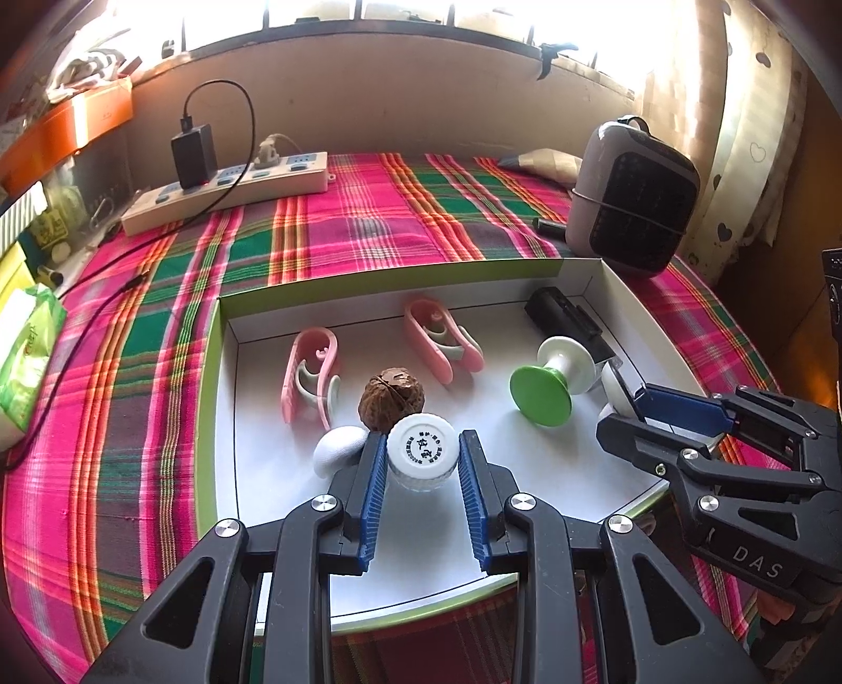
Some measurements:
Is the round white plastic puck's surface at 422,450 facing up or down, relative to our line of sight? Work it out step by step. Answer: Normal (right, down, forward): [0.02, -0.65, -0.76]
Result: up
